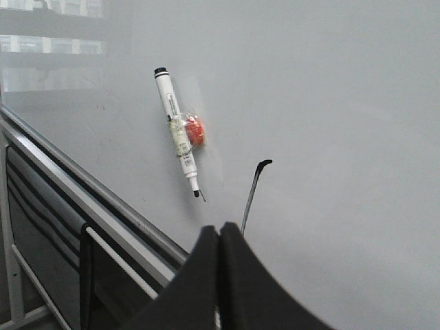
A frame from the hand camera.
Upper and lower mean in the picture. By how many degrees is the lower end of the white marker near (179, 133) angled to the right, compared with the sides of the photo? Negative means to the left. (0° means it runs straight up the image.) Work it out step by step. Ends: lower (198, 196); upper (159, 68)
Result: 17
